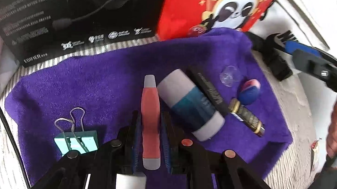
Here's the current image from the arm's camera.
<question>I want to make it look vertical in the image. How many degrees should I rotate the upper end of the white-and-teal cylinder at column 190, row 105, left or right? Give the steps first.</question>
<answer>Ends: upper column 166, row 76; lower column 213, row 135
Result: turn it right by 39°</answer>
